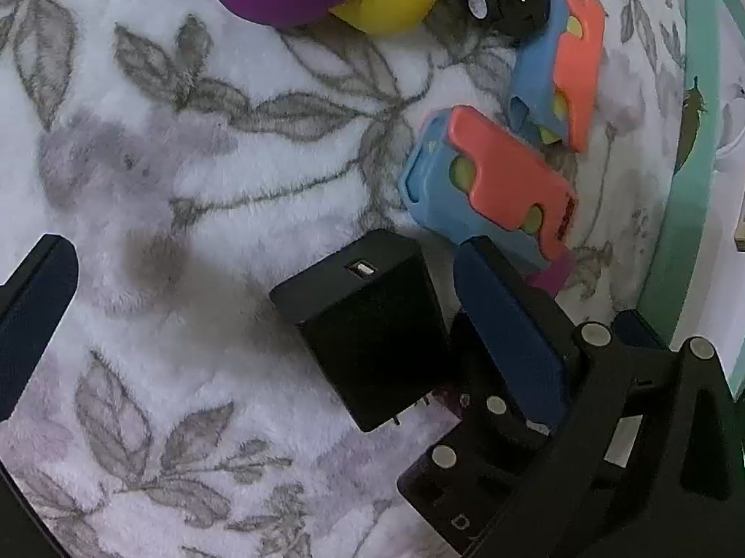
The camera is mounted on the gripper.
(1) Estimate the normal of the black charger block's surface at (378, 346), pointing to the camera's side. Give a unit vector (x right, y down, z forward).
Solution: [0.41, 0.31, -0.86]
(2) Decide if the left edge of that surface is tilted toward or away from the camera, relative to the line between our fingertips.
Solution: toward
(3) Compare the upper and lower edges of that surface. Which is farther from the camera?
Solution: lower
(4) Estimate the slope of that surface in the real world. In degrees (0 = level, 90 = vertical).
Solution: 5 degrees
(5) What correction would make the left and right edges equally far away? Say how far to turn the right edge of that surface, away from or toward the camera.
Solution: turn it toward the camera by 28 degrees
